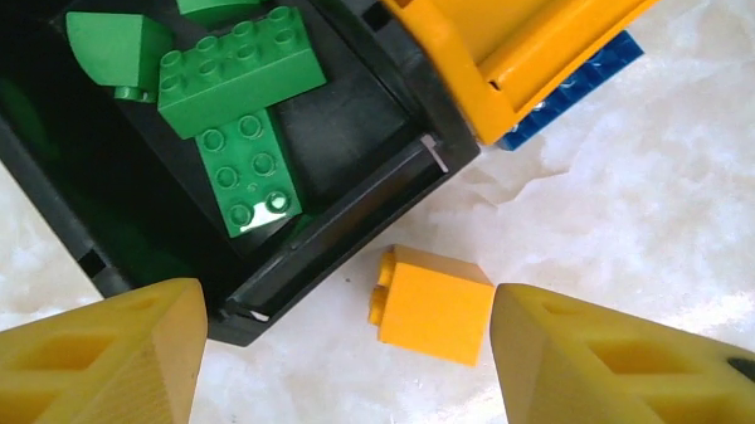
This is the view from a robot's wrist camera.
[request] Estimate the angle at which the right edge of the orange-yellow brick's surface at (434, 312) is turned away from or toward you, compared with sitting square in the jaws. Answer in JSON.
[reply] {"direction": "toward", "degrees": 4}
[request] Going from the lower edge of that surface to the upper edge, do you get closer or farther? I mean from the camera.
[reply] Closer.
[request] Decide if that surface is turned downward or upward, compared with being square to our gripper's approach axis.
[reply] Up.
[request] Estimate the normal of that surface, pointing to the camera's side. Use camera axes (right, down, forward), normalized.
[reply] (0.00, 0.14, -0.99)
